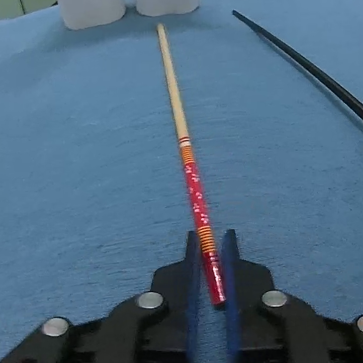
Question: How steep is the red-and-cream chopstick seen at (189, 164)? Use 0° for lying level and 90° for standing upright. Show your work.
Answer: Ends: upper (159, 24); lower (222, 305)
Axis, lower to upper (right, down, forward): x=-0.15, y=-0.80, z=0.58
Up: x=-0.07, y=-0.59, z=-0.80
Result: 1 deg

